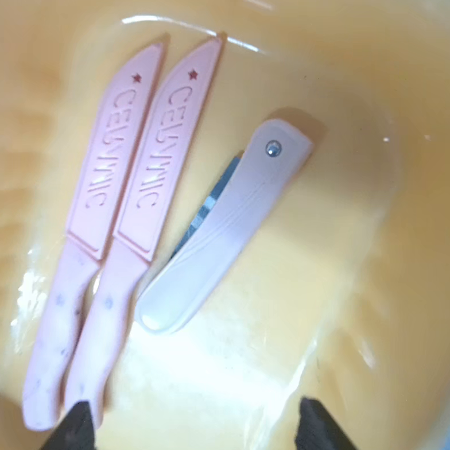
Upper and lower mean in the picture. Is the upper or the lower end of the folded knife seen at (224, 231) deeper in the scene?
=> lower
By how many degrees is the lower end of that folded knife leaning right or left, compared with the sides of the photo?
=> 35° left
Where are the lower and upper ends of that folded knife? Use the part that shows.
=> (151, 335) and (297, 128)
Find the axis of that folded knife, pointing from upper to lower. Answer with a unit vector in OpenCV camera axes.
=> (-0.59, 0.78, 0.21)
